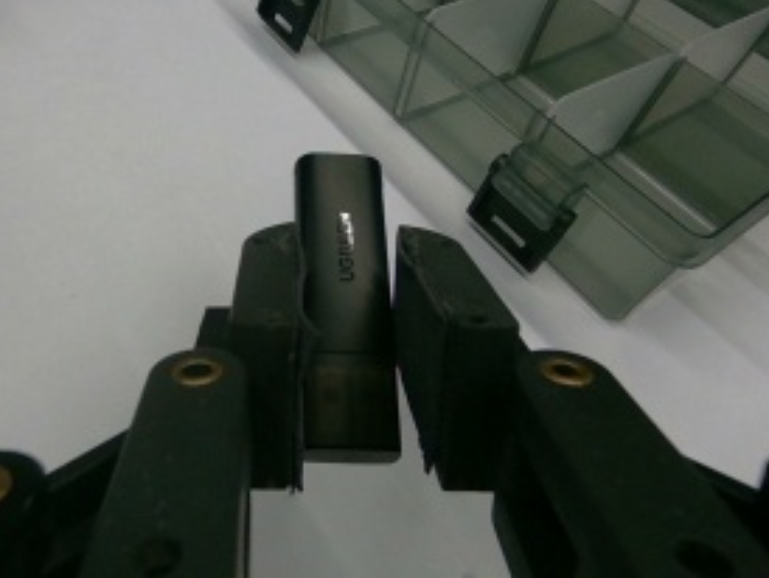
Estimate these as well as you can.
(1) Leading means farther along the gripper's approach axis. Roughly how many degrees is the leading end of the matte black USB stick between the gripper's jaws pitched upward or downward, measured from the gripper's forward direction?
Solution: up by 42°
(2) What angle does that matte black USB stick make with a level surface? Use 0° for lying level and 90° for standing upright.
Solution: 8°
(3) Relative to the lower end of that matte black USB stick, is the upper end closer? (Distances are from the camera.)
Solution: no
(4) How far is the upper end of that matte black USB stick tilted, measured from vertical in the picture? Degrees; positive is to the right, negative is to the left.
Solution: -4
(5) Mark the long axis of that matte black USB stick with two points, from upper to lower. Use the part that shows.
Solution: <335, 153> and <355, 462>
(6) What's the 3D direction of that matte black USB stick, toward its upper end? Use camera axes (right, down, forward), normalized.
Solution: [-0.09, -0.90, 0.42]
